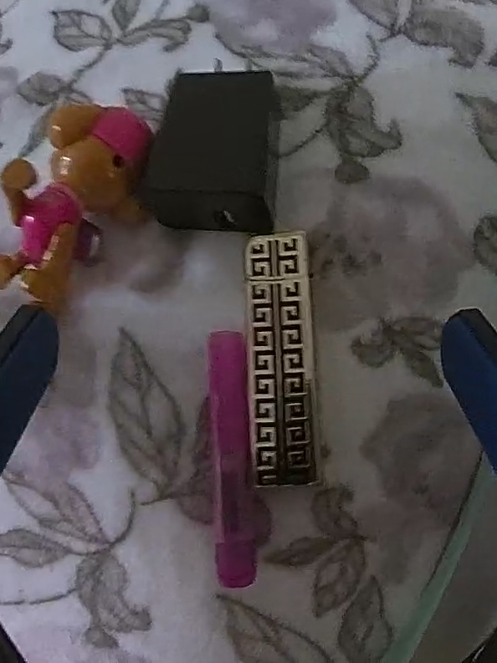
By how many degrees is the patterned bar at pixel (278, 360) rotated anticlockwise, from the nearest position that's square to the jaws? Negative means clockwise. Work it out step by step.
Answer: Ends: upper (275, 232); lower (281, 487)
Axis, lower to upper (right, down, forward): [-0.01, -0.99, 0.16]
Fingers: [-0.01, -0.55, 0.83]
Result: 1
